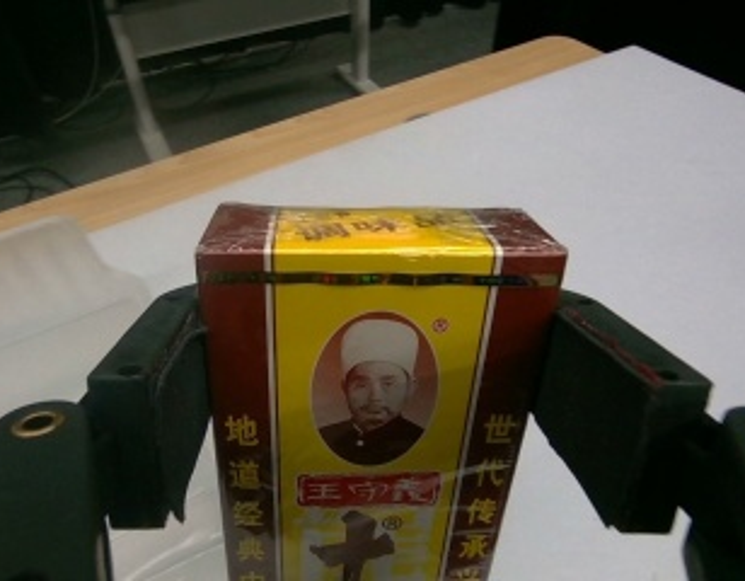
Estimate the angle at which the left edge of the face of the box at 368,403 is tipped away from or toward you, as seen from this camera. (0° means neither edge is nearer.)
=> 7 degrees toward.
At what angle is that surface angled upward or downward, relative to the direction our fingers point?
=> 7 degrees down.
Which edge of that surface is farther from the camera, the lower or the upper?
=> Lower.
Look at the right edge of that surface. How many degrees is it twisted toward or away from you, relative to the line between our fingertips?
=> 1 degree away.
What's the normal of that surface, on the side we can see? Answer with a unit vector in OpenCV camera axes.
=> (0.11, 0.41, -0.90)
